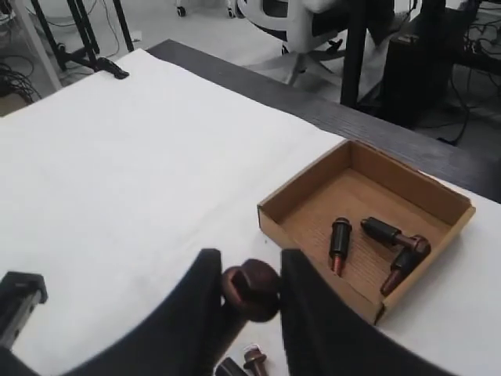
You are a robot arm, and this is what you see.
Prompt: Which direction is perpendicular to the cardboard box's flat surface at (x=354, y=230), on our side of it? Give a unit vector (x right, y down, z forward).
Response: (-0.06, -0.69, -0.72)

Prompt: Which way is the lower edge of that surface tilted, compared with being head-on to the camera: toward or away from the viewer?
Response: Toward

